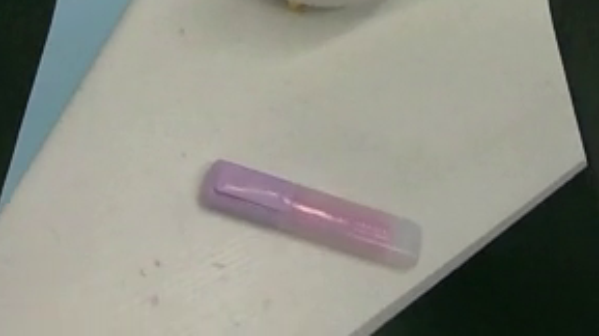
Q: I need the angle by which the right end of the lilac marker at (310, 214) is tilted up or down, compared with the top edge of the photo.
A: down by 18 degrees
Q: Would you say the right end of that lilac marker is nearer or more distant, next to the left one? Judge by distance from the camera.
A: more distant
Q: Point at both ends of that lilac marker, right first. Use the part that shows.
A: (419, 249) and (204, 179)
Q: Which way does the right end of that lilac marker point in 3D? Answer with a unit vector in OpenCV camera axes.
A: [0.94, 0.30, 0.19]
